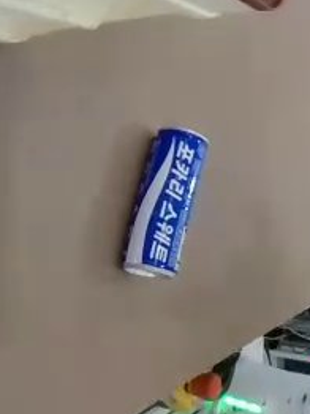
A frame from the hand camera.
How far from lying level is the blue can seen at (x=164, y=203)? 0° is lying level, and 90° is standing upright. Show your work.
Ends: lower (x=146, y=277); upper (x=184, y=129)
Axis, upper to lower (right, down, forward): (-0.24, 0.95, -0.22)
Up: (0.81, 0.08, -0.57)
Result: 0 degrees
